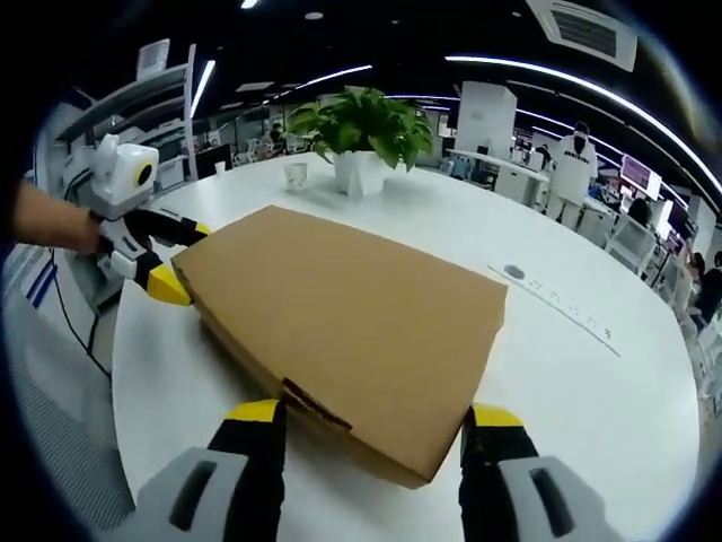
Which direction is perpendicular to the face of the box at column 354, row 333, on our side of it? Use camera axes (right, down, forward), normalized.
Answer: x=-0.01, y=-0.81, z=-0.59
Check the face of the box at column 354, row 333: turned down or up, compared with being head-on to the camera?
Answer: Up.
